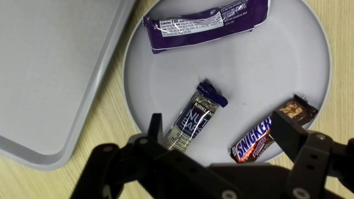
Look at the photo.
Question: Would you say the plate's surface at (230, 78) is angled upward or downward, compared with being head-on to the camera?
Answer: down

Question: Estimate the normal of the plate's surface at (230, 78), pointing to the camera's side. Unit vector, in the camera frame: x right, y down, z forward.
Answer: x=-0.08, y=0.33, z=-0.94

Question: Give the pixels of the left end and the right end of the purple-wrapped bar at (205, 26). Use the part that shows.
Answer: (147, 40) and (271, 11)

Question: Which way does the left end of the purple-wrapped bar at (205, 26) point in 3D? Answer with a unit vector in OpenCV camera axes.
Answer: x=-0.97, y=0.17, z=0.15

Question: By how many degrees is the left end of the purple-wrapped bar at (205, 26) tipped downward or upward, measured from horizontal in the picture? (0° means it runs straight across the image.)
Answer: 13 degrees down

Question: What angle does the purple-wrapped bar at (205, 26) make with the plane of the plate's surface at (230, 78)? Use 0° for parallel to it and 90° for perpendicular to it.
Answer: 0 degrees

